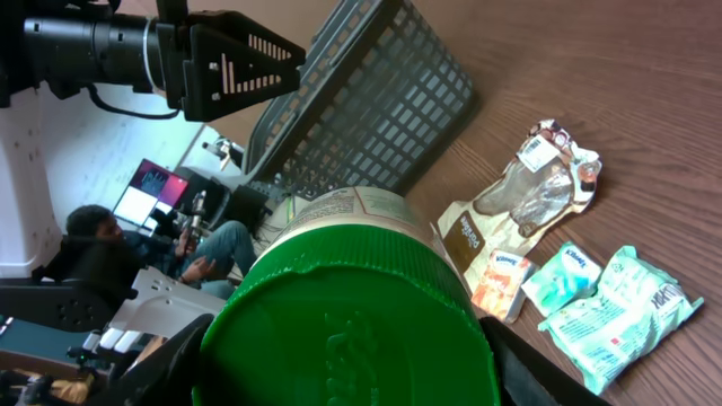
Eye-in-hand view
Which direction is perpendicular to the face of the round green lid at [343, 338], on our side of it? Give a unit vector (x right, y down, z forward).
x=-0.03, y=0.18, z=-0.98
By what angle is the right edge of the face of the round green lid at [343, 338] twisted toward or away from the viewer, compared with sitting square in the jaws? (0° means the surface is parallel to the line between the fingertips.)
toward by 2 degrees
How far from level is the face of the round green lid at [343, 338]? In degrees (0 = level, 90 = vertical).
67 degrees
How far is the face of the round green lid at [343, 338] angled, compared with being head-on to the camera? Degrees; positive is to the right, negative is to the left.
-5
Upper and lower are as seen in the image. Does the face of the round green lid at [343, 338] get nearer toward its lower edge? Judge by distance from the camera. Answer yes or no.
no
